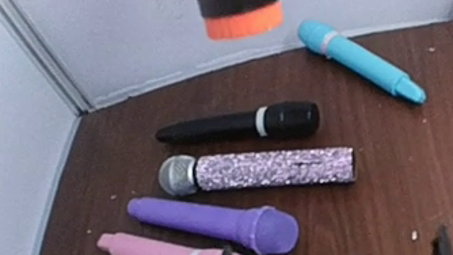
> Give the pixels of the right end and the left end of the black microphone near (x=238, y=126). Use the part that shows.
(x=319, y=118) and (x=156, y=137)
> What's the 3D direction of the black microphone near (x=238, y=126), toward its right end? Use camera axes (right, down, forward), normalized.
[0.84, -0.09, -0.54]
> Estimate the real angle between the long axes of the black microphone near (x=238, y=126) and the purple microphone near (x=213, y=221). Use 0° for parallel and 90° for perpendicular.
11 degrees
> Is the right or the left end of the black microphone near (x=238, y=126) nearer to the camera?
the right end
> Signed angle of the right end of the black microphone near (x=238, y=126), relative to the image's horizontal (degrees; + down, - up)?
-7
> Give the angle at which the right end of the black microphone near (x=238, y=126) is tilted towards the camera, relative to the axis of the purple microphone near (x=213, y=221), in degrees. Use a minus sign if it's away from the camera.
-7
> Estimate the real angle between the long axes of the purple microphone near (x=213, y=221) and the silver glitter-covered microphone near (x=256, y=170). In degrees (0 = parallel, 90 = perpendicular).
17 degrees
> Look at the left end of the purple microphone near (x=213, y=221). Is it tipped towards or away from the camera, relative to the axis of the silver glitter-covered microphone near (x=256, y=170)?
away from the camera
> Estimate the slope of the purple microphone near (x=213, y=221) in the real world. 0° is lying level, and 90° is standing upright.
4 degrees
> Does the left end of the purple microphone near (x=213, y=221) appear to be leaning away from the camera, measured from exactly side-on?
yes
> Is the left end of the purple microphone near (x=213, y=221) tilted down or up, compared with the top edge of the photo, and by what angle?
11 degrees up
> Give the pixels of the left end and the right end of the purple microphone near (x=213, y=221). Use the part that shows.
(x=128, y=205) and (x=297, y=239)
